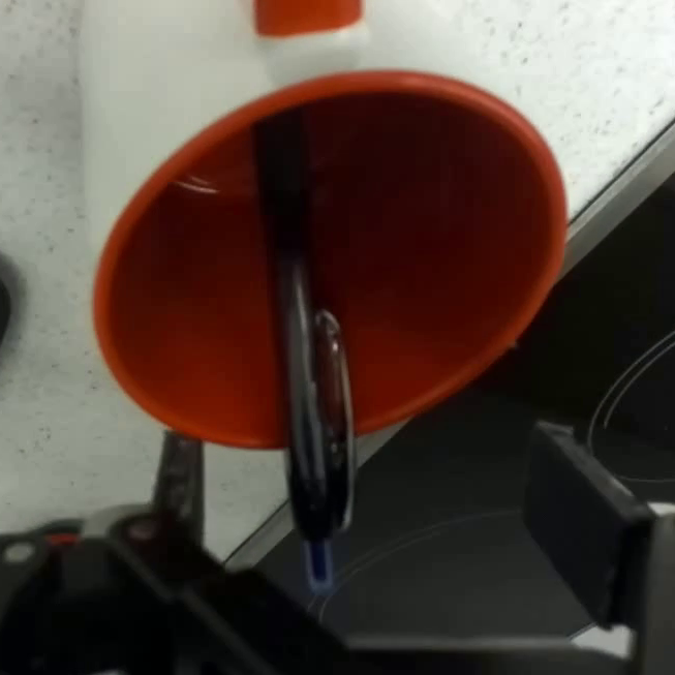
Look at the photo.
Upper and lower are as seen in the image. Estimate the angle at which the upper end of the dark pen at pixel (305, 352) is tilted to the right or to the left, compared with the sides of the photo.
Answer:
8° left.
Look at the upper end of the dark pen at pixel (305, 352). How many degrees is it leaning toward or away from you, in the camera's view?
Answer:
6° away.
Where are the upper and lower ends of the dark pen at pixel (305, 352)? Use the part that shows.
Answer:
(272, 117) and (337, 584)
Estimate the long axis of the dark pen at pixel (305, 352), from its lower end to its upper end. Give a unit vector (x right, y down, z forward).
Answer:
[-0.14, -0.98, 0.10]
